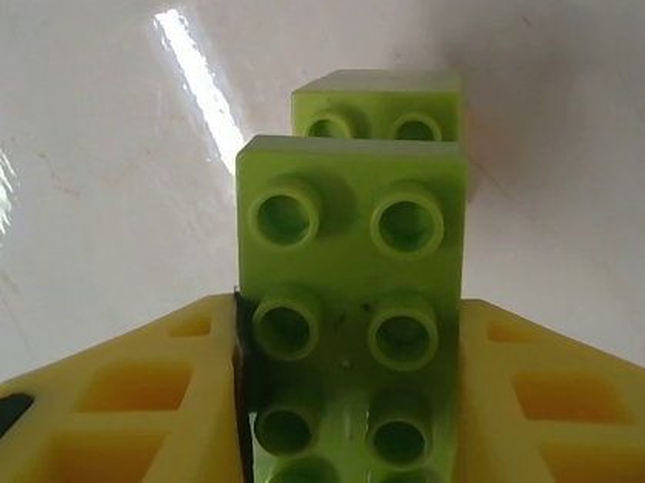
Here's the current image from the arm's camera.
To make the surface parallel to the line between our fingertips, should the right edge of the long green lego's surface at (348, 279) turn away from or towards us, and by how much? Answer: turn it 5° away from us
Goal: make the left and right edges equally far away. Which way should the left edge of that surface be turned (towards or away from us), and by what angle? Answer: turn it 5° towards us
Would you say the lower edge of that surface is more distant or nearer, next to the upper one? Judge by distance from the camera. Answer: more distant
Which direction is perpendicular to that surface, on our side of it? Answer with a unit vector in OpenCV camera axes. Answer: (-0.12, 0.34, -0.93)
